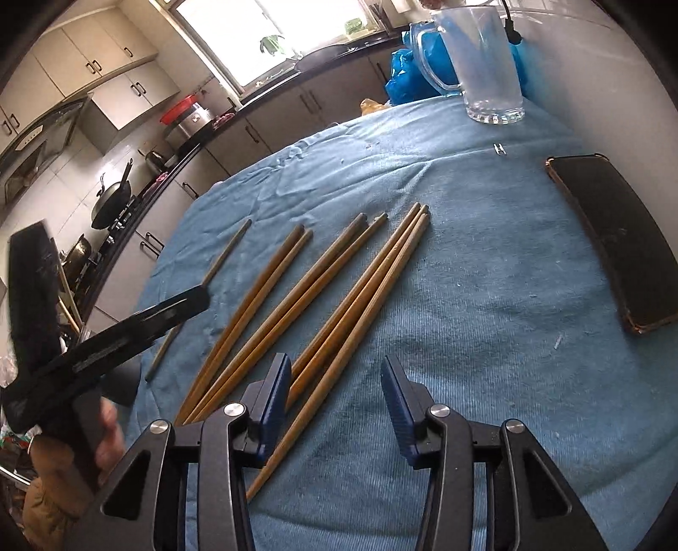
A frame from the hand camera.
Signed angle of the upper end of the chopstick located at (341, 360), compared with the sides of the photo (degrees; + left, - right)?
-32
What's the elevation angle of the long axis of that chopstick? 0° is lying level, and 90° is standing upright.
1 deg
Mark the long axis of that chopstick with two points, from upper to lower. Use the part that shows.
(427, 212) and (246, 498)
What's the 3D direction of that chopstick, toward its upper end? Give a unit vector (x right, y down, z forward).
(0.53, -0.80, 0.30)
